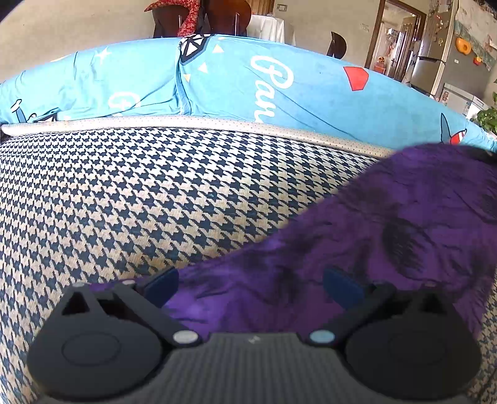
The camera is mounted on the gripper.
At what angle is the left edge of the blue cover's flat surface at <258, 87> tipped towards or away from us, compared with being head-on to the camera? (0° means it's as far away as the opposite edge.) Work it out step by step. Normal (right, down, forward): x=0.02, y=0.38, z=-0.92
Result: 3 degrees towards
